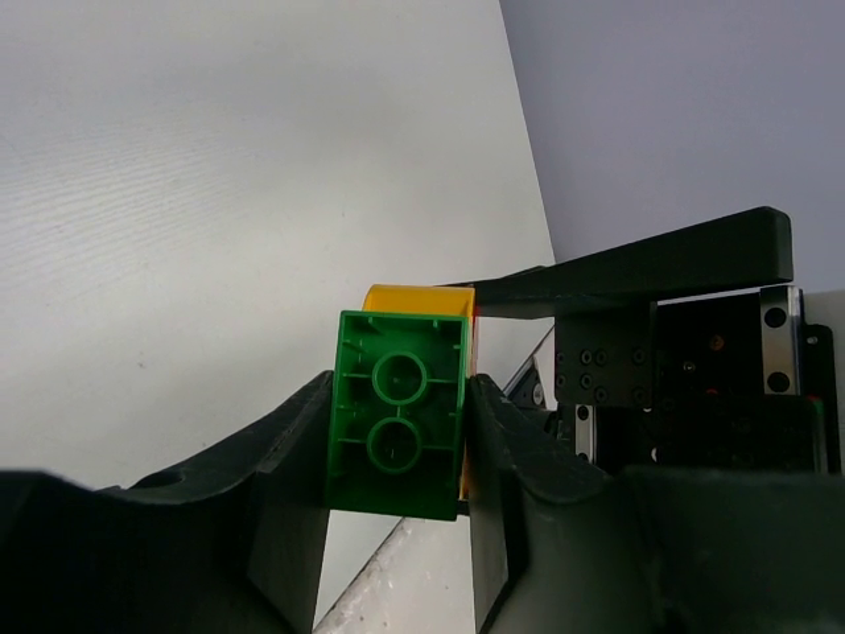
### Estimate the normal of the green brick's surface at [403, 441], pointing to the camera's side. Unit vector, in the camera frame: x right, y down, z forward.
x=0.00, y=-0.28, z=-0.96

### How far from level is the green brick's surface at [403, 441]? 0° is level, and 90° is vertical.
54 degrees

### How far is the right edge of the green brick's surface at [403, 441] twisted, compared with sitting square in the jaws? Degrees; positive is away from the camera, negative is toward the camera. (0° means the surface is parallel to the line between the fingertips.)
0

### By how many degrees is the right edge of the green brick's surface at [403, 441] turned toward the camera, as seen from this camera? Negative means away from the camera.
2

